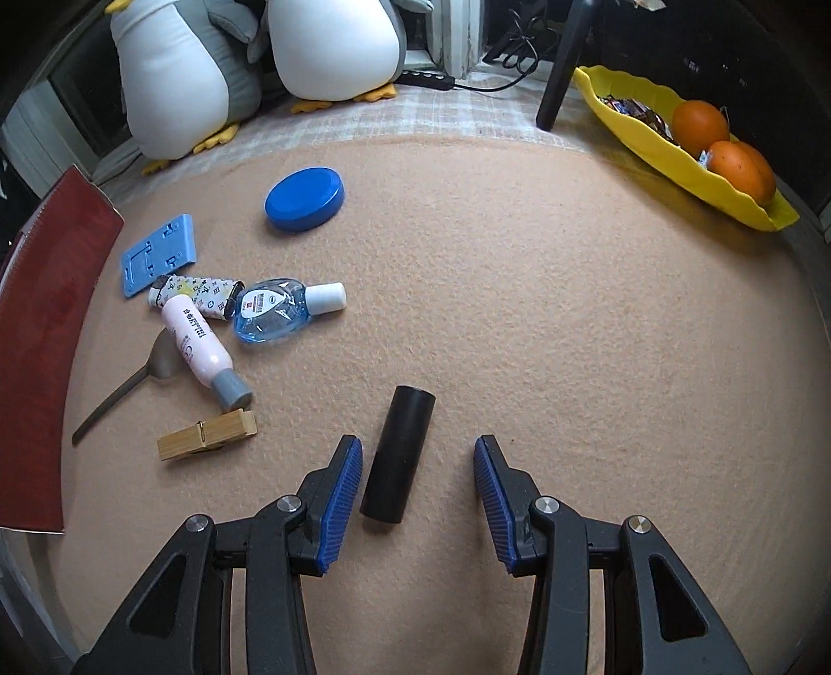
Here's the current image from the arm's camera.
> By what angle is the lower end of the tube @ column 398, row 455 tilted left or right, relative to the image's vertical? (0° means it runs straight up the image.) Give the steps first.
Ends: lower column 376, row 521; upper column 419, row 389
Result: left by 18°
